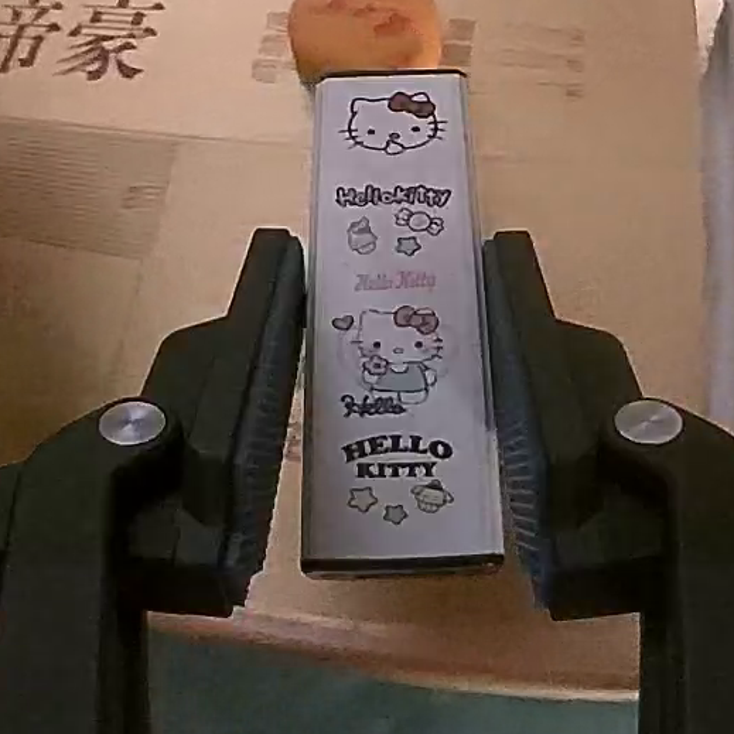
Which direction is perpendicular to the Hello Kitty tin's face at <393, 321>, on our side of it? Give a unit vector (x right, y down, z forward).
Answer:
x=-0.08, y=-0.36, z=-0.93
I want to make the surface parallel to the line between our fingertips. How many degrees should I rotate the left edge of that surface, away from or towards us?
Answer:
turn it 3° towards us
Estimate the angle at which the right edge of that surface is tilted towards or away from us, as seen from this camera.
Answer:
3° towards
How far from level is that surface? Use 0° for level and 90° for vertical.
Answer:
5°
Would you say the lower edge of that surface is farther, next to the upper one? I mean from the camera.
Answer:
no
